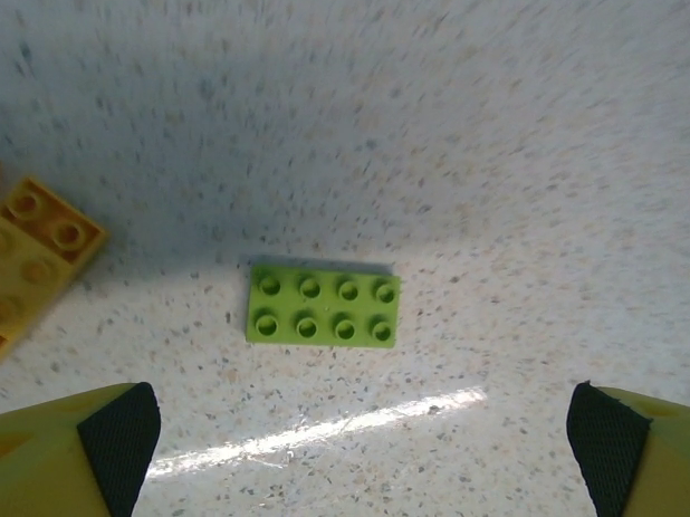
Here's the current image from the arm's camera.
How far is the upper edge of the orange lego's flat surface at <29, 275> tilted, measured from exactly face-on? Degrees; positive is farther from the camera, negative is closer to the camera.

-6

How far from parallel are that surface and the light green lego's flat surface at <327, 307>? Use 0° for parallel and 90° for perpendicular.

4 degrees

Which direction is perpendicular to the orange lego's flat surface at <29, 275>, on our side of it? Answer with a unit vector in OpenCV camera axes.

[0.26, 0.06, -0.96]

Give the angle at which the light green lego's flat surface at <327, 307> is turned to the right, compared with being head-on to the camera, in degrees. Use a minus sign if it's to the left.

11

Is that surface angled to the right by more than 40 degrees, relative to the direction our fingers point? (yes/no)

no

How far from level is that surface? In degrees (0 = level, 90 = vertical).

2 degrees

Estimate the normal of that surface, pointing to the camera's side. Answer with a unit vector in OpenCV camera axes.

[0.23, 0.01, -0.97]

